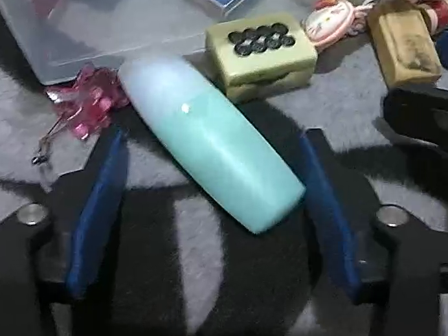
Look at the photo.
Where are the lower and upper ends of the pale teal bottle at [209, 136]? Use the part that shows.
[285, 215] and [135, 54]
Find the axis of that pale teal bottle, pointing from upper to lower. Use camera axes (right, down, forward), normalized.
[0.66, 0.72, -0.22]
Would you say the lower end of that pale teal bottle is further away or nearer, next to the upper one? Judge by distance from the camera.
Nearer.
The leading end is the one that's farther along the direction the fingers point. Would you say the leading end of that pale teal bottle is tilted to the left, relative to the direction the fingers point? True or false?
True.
